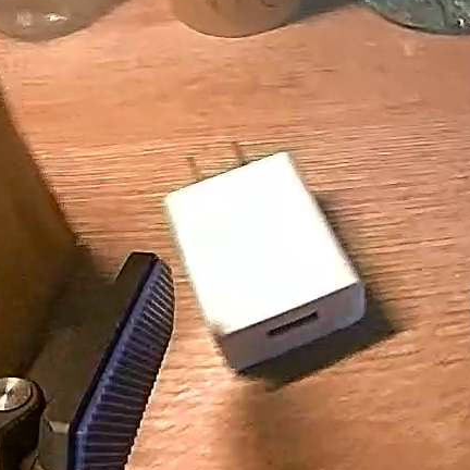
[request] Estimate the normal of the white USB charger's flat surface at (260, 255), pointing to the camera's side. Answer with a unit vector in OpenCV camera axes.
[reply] [-0.19, -0.52, -0.83]
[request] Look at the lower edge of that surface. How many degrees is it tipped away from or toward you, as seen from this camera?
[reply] toward me by 30 degrees
